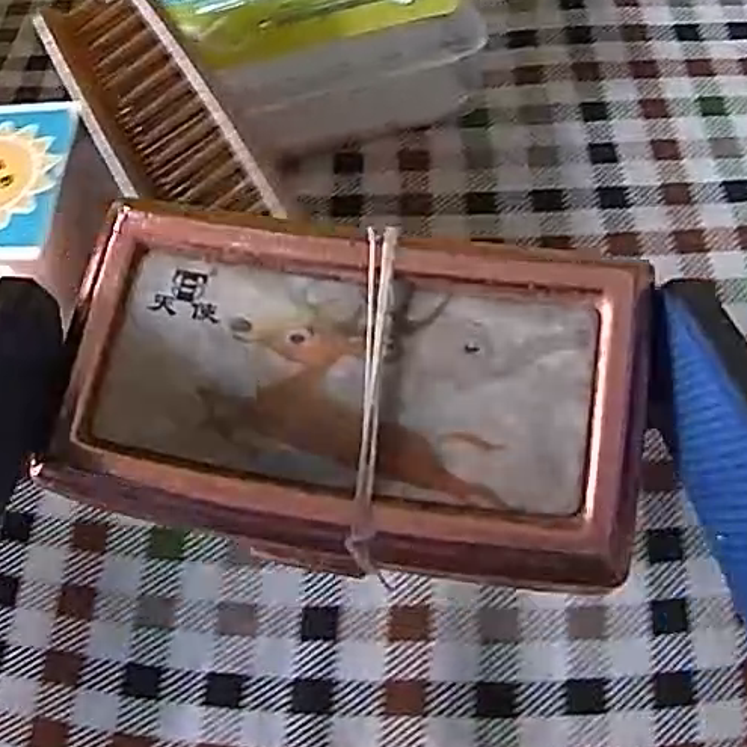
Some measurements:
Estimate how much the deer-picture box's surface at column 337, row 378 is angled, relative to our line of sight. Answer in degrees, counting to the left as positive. 6
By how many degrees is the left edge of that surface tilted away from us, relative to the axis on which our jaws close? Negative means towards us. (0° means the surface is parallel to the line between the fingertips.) 6
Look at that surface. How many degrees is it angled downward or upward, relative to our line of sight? 18 degrees upward
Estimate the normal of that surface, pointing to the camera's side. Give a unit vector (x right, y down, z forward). x=-0.07, y=-0.32, z=-0.95
